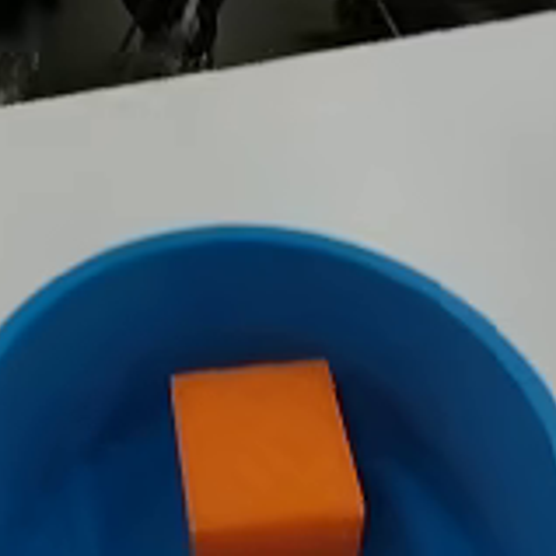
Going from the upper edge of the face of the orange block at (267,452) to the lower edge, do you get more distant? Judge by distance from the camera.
No.
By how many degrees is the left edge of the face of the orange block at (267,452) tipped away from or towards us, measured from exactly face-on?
4° towards us.
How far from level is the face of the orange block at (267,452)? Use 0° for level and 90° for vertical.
0°.
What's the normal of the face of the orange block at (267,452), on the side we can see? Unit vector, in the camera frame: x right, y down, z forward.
[0.06, -0.65, -0.76]
